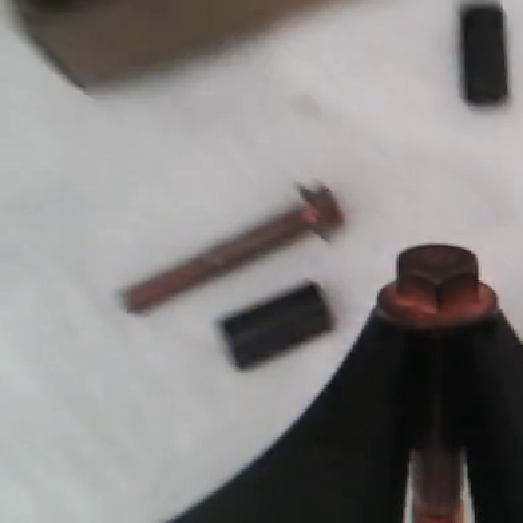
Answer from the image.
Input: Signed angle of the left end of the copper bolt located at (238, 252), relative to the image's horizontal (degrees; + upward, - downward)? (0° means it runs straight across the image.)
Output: -25
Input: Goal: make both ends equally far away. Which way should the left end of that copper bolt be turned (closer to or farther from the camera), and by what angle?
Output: turn it closer to the camera by 2 degrees
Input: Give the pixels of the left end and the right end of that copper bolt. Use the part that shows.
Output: (126, 304) and (338, 204)
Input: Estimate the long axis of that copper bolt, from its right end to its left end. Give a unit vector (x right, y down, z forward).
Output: [-0.90, 0.43, 0.02]
